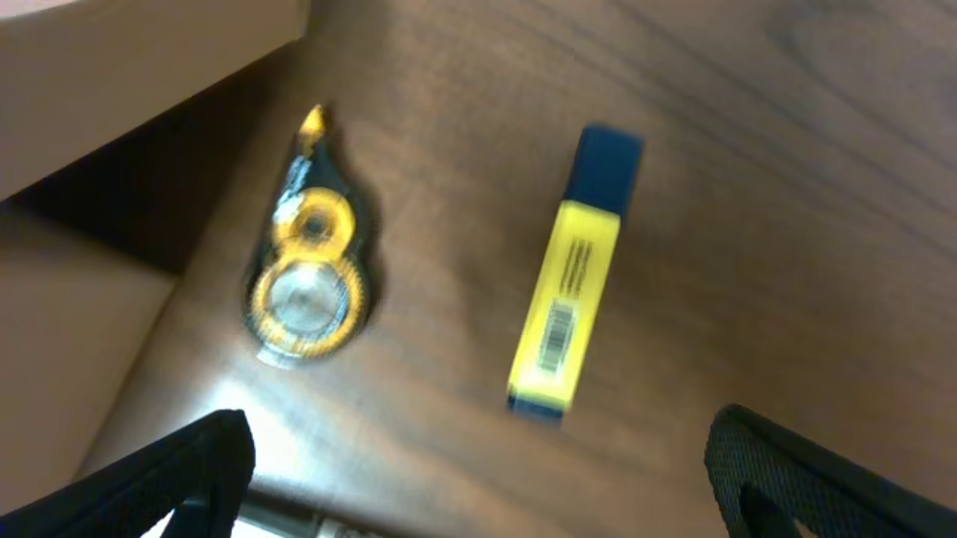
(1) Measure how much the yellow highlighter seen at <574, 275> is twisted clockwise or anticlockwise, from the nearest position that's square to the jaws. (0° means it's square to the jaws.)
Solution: clockwise by 18 degrees
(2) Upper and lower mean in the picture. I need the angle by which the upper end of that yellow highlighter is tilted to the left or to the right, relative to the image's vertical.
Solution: right by 16 degrees
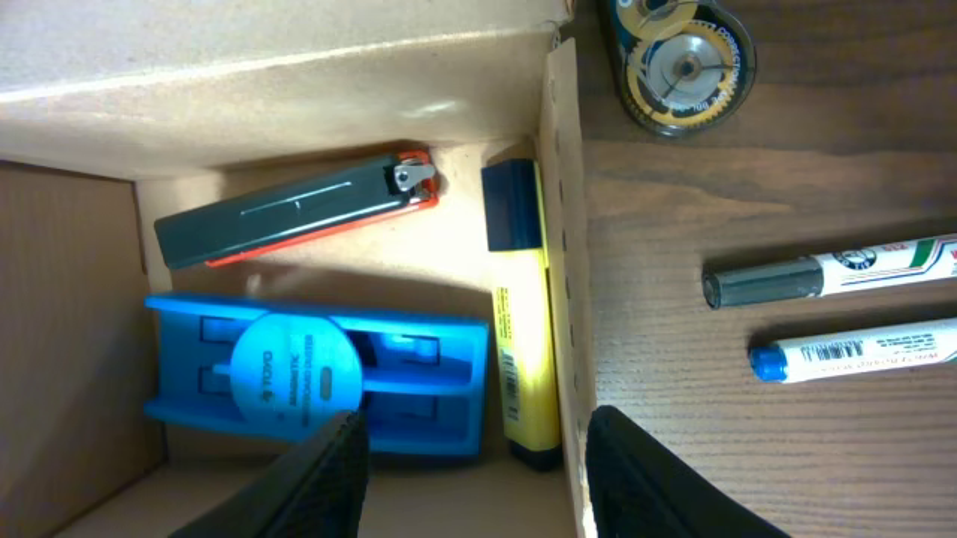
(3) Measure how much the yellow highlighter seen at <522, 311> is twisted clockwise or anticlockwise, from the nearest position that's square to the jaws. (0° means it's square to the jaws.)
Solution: anticlockwise by 6 degrees
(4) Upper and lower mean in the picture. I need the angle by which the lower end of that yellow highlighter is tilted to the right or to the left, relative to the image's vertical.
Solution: right by 5 degrees
